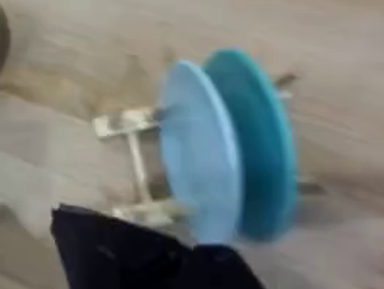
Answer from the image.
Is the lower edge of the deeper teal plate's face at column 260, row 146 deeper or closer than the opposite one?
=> deeper
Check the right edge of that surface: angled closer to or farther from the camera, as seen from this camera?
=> closer to the camera
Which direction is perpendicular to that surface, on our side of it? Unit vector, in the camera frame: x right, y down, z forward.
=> [-0.92, 0.14, -0.37]
